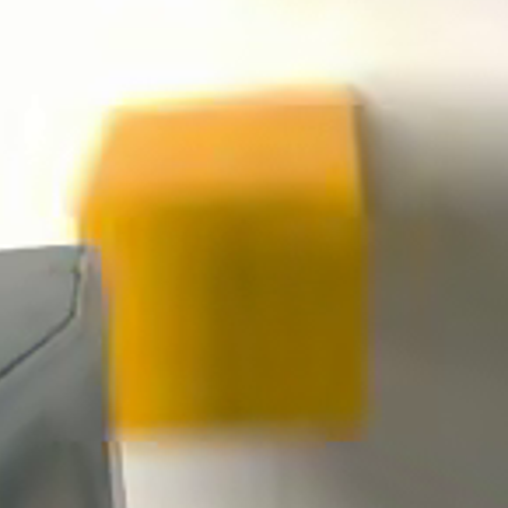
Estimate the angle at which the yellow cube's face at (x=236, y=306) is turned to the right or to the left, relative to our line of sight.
Left by 2 degrees.
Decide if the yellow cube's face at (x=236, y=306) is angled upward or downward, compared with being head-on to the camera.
Down.
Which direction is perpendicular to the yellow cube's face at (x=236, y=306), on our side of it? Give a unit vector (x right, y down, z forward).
(-0.02, 0.39, -0.92)
